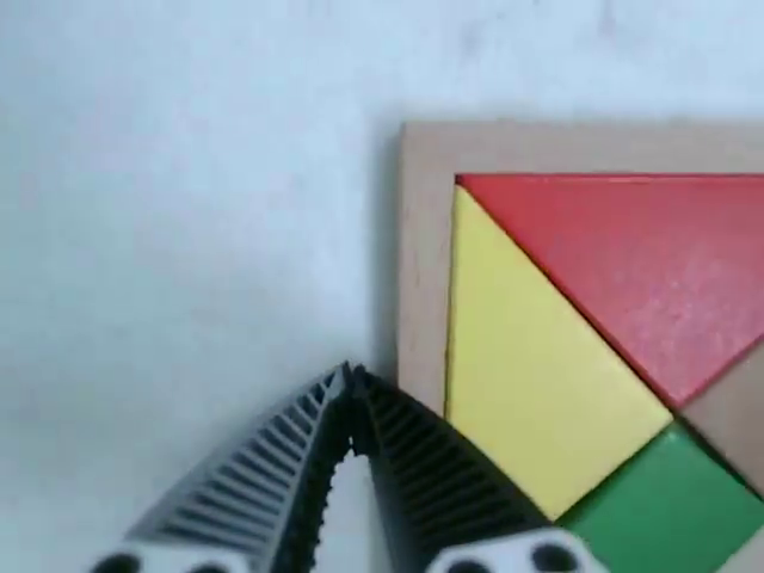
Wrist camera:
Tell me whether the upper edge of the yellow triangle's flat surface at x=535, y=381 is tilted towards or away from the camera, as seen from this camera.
Towards
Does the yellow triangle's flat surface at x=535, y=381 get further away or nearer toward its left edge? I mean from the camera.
Nearer
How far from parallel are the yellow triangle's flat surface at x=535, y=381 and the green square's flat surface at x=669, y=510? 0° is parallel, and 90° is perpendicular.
8 deg
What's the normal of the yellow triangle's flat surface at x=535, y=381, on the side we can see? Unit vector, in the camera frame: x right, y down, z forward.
(0.12, 0.27, -0.96)
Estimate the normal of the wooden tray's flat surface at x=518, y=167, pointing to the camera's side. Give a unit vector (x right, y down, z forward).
(0.06, 0.30, -0.95)
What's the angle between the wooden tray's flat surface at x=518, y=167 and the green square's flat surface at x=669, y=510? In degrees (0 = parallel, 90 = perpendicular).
9 deg
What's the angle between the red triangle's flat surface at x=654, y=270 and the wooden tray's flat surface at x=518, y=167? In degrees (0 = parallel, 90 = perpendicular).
0 deg
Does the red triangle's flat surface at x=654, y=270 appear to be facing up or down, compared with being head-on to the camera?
Down
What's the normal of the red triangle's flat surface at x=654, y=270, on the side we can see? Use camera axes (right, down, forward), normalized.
(0.06, 0.30, -0.95)
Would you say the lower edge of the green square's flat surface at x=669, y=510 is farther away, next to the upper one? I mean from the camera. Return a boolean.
True
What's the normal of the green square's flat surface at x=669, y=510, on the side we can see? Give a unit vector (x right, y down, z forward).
(0.05, 0.15, -0.99)
